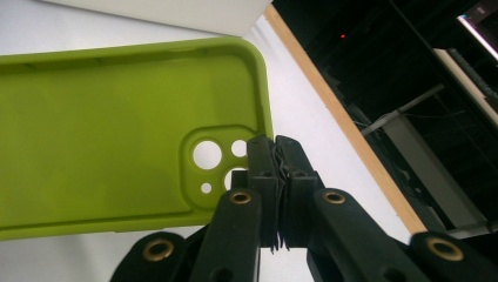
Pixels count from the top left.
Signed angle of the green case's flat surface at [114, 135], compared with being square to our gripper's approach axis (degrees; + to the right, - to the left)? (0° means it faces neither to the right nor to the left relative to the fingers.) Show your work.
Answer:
Normal (right, down, forward): x=0.04, y=-0.05, z=-1.00
Fingers: x=-0.01, y=-0.31, z=0.95
Result: 2
